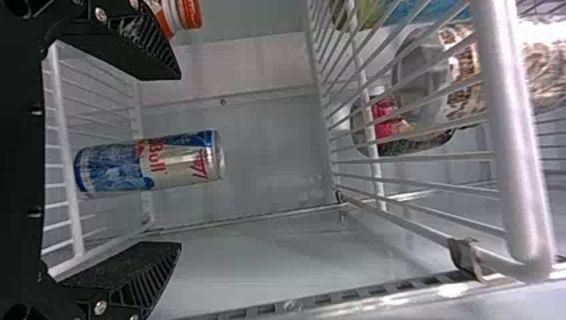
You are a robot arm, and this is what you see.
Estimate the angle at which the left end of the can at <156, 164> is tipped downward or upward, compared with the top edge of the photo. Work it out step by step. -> Ends: left <76, 176>; right <223, 155>
Result: down by 8 deg
